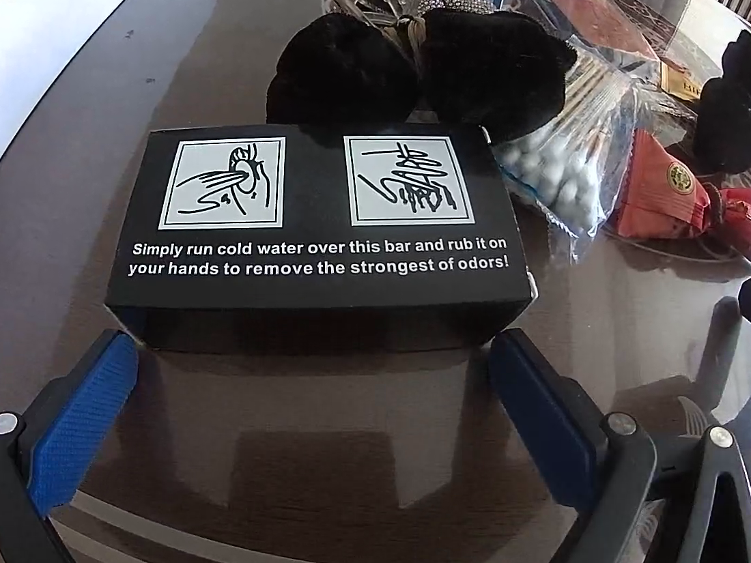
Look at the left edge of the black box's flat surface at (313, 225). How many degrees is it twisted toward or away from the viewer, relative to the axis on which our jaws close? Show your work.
Normal (right, down, forward): (0.11, -0.41, -0.91)
Line between the fingertips: (0.99, -0.01, 0.17)
Result: 2 degrees away.
